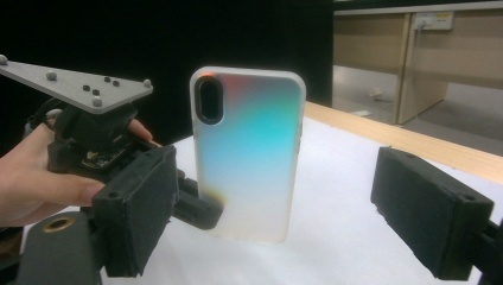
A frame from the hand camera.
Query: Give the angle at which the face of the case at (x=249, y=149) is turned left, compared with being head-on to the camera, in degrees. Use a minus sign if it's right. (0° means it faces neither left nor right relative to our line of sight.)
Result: 6
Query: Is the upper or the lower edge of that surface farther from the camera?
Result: lower
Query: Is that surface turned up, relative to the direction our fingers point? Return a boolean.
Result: false
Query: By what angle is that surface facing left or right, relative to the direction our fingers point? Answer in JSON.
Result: {"direction": "left", "degrees": 5}
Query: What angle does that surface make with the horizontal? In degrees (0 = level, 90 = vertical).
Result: 86°
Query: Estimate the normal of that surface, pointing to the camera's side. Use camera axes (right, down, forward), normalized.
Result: x=-0.09, y=0.45, z=-0.89
